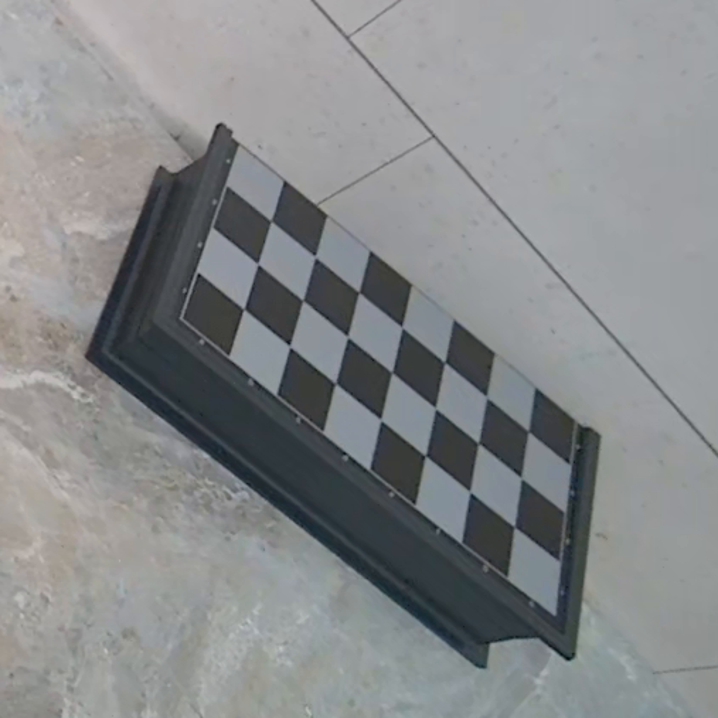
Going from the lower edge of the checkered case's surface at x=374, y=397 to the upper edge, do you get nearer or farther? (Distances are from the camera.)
farther

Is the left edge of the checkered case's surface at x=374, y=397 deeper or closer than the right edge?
closer

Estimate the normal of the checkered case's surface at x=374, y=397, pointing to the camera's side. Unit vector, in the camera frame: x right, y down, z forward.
x=0.78, y=-0.34, z=-0.53

